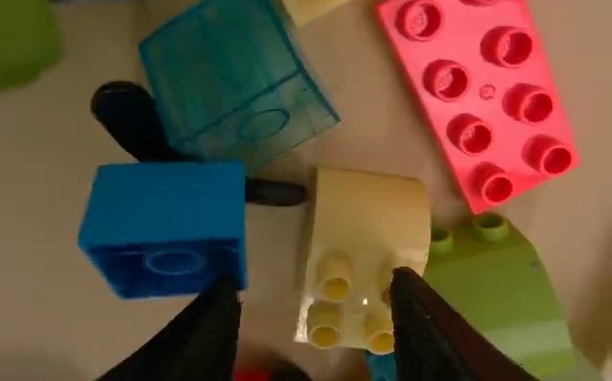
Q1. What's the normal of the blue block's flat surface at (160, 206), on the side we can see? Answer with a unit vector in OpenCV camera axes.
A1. x=0.05, y=-0.46, z=-0.88

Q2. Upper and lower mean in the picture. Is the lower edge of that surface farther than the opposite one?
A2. no

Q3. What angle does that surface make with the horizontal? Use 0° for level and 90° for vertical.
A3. 53°

